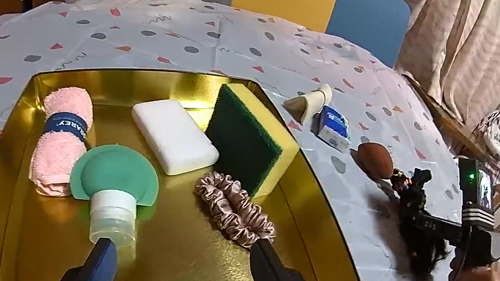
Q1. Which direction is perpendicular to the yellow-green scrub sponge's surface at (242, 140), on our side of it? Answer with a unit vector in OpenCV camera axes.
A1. (-0.74, 0.03, -0.67)

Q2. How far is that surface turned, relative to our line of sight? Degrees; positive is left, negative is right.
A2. 49

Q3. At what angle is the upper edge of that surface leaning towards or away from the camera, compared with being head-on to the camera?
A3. 3 degrees towards

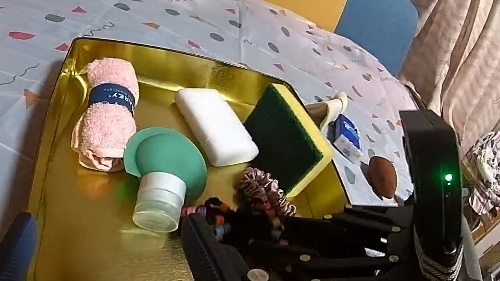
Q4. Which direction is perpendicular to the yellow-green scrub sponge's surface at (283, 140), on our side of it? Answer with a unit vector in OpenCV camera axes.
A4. (-0.69, -0.06, -0.72)

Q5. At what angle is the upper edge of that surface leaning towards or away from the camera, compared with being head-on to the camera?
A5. 4 degrees away

